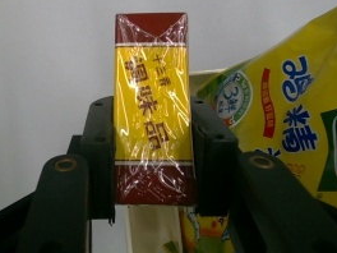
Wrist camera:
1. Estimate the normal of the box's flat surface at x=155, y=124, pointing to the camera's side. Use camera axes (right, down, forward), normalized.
[0.10, -0.10, -0.99]
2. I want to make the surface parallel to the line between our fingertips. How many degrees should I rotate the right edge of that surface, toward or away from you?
turn it 4 deg away from me
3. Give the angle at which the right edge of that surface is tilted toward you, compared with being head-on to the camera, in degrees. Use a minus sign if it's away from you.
-3
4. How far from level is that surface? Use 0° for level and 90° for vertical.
9 deg
